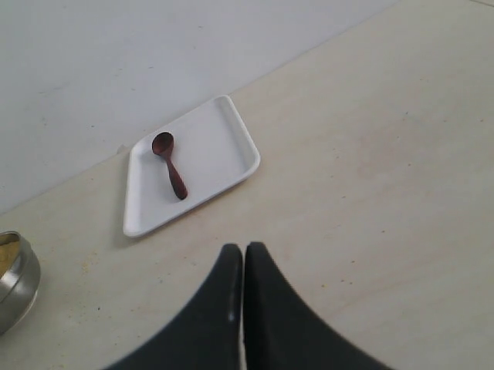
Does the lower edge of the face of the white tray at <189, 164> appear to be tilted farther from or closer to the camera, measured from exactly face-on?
Closer.
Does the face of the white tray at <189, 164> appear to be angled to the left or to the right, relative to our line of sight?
Left.
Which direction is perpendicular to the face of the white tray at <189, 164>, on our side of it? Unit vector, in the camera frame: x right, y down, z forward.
x=-0.43, y=-0.69, z=-0.59
